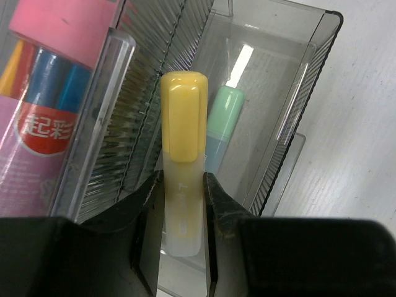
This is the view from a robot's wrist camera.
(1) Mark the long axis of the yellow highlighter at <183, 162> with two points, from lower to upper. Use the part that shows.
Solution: <184, 256> and <183, 71>
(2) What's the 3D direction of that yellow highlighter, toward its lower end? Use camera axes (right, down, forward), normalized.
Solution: x=-0.02, y=0.89, z=0.45
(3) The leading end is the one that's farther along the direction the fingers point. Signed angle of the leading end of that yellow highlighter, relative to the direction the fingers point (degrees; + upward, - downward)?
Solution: 66
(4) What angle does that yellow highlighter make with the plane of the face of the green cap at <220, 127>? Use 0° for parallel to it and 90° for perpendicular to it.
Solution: 24°
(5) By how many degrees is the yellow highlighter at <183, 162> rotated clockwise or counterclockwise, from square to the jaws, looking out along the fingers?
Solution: 1° CW
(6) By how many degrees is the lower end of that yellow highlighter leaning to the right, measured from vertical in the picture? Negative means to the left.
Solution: 0
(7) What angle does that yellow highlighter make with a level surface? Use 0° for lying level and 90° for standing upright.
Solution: 24°
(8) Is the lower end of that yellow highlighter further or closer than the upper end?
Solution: Further
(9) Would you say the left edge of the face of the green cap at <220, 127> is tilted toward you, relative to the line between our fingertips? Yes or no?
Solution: No
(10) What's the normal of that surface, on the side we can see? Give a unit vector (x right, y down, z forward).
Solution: x=-0.17, y=0.03, z=-0.98
